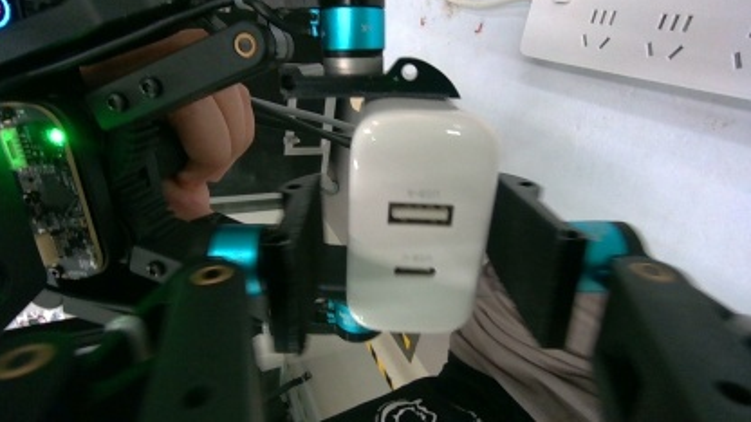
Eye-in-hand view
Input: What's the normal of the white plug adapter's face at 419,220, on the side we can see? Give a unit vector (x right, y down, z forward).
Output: (0.01, 0.31, -0.95)
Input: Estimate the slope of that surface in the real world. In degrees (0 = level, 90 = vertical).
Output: 59 deg.
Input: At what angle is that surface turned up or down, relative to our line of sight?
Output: Down by 20 deg.
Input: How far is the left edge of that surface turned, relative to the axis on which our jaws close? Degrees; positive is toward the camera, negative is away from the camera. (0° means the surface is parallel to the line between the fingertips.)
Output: -1
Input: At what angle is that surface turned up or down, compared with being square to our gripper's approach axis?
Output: 0 deg.
